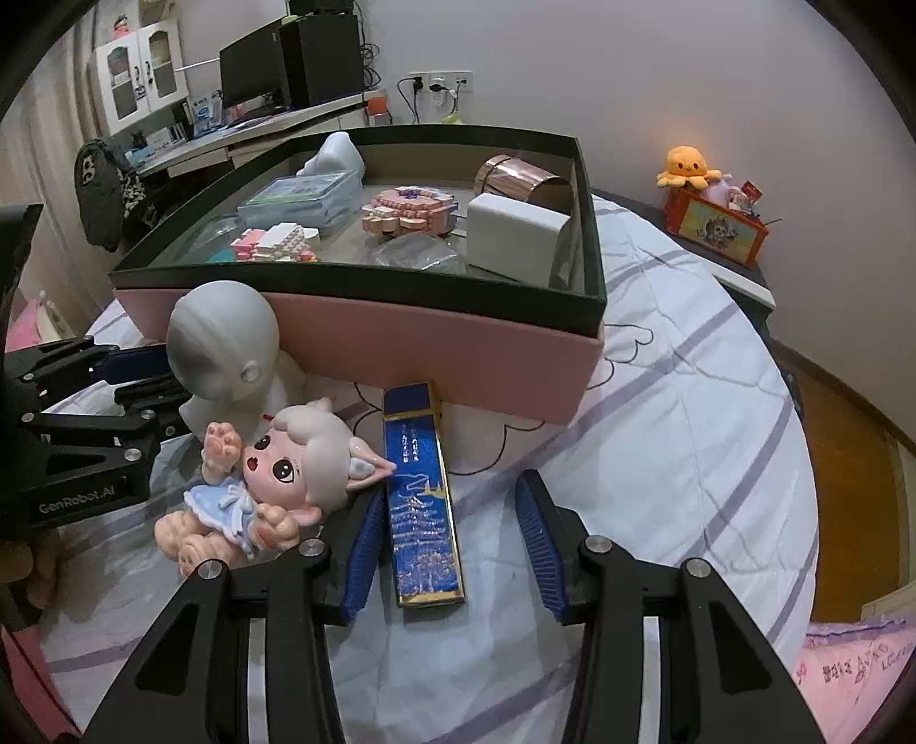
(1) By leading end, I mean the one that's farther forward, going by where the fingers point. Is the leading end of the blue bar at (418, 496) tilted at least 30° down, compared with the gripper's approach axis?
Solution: no
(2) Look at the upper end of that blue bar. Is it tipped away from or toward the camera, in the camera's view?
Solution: away from the camera
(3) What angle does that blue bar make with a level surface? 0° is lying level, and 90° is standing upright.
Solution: 0°
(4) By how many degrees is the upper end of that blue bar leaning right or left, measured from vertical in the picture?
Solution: left by 6°
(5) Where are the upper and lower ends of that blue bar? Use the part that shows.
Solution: (409, 384) and (430, 607)
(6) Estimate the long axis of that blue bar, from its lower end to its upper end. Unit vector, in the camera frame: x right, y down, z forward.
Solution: x=-0.14, y=-0.77, z=0.62
